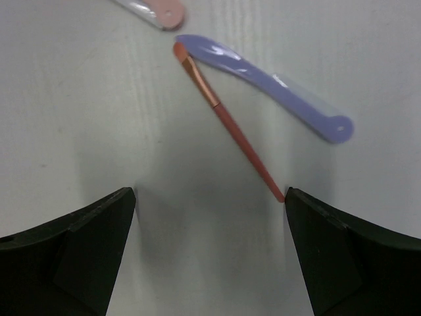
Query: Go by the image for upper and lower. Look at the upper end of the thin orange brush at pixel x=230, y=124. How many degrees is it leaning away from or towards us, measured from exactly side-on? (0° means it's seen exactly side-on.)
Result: 4° towards us
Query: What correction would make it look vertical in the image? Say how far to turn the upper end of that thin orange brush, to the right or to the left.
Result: turn it 35° to the right
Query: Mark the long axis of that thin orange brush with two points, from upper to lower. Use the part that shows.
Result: x=174, y=43 and x=283, y=201
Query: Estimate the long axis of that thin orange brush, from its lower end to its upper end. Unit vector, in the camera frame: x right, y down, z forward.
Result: [-0.58, -0.81, -0.13]
